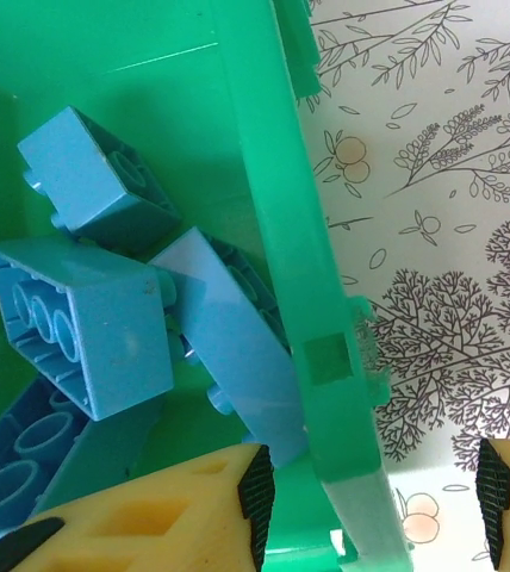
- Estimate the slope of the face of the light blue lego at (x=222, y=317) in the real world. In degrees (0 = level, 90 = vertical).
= 3°.
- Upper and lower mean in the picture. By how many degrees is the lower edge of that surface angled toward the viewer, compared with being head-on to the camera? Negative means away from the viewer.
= 5
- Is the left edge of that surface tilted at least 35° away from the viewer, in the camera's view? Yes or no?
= No.
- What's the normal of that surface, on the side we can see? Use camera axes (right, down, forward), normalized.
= [-0.34, -0.14, -0.93]
